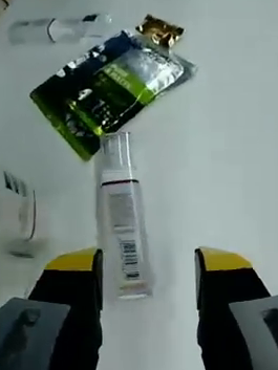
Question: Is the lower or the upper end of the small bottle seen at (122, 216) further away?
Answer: The upper end.

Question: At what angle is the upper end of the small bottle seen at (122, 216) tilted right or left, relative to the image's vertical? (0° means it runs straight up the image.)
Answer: 6 degrees left.

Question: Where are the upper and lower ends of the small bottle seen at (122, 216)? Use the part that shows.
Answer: (115, 132) and (132, 298)

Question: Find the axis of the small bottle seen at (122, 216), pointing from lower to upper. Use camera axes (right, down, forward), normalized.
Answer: (-0.11, -0.95, 0.30)

